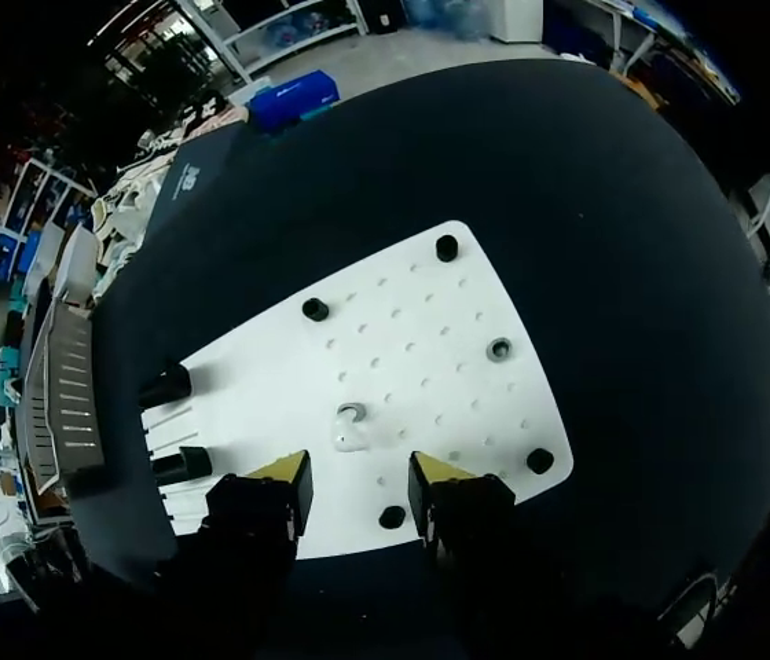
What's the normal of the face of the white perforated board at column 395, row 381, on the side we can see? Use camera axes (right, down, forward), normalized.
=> x=-0.20, y=-0.21, z=-0.96
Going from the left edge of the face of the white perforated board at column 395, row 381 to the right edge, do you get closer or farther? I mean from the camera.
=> closer
